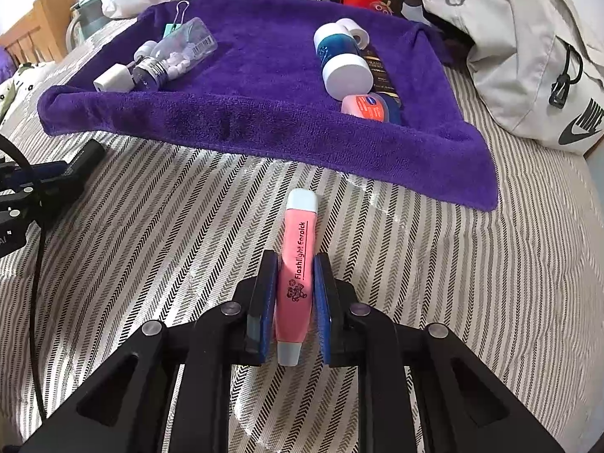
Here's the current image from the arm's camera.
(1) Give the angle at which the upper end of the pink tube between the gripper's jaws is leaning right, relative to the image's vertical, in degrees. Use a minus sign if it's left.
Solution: 4
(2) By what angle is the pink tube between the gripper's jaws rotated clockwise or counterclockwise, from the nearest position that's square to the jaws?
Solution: 5° clockwise
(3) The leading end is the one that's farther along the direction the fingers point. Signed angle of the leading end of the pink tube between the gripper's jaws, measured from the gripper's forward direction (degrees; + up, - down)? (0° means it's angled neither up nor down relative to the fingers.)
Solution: 49
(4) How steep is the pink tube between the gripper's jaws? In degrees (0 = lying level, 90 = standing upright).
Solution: 5°
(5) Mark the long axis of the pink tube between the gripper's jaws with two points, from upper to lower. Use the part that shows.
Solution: (302, 188) and (289, 366)
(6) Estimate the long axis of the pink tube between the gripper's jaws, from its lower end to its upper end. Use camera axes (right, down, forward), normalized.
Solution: x=0.06, y=-0.95, z=0.32
